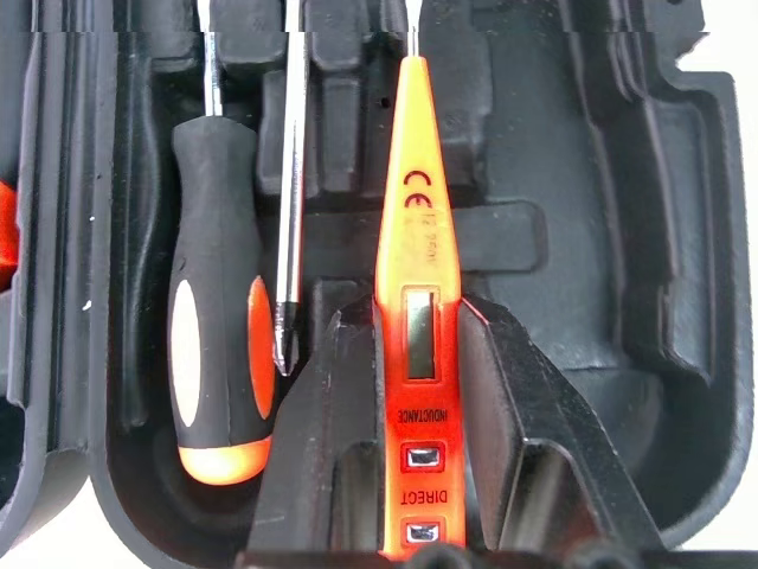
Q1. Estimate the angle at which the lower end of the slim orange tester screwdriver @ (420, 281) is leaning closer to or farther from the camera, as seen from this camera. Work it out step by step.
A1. Ends: lower (428, 559); upper (411, 0)
Axis, upper to lower (right, down, forward): [0.02, 0.99, -0.13]
Result: closer to the camera by 11°

